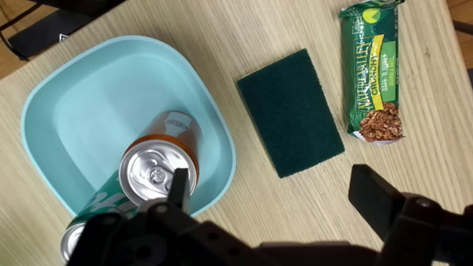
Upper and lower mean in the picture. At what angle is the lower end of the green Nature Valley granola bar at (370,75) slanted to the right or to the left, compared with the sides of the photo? Right by 2 deg.
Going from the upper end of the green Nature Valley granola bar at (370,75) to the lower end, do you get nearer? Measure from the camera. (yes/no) No.
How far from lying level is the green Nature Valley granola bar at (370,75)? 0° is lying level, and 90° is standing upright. 0 deg.
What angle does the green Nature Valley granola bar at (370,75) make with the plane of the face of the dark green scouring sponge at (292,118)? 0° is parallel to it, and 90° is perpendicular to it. 1 deg.
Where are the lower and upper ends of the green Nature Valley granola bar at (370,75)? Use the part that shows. (373,144) and (367,0)
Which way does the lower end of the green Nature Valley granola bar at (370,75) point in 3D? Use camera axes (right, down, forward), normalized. [0.17, 0.95, 0.27]
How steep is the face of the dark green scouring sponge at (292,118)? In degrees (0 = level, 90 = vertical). 1 deg.
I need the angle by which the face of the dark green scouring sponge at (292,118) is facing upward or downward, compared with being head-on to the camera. Down by 11 deg.
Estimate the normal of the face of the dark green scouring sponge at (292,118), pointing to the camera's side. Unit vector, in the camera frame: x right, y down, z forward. [0.06, 0.24, -0.97]
